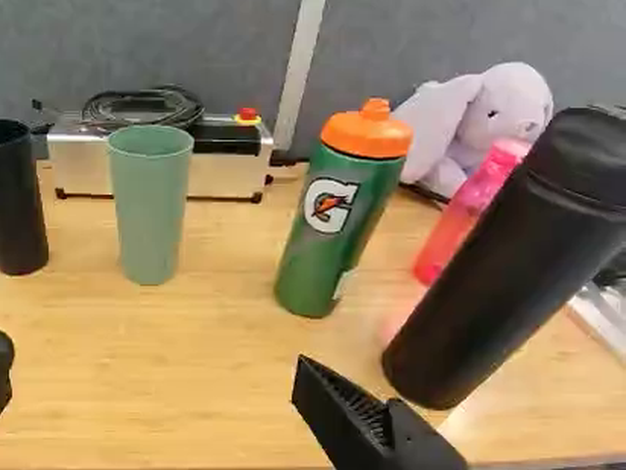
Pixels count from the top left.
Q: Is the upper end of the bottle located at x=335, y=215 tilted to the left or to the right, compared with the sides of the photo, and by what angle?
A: Right by 21°.
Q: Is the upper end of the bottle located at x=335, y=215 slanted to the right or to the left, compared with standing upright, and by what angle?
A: 0°.
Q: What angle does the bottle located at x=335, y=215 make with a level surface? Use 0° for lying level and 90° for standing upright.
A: 88°.
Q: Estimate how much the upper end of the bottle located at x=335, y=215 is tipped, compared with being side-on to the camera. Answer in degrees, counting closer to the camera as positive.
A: 27
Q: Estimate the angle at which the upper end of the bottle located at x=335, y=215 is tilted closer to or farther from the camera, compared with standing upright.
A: Farther by 2°.
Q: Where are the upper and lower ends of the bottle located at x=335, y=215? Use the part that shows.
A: x=380, y=98 and x=297, y=314
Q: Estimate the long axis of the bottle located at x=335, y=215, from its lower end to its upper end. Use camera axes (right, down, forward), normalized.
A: x=0.26, y=-0.84, z=-0.48
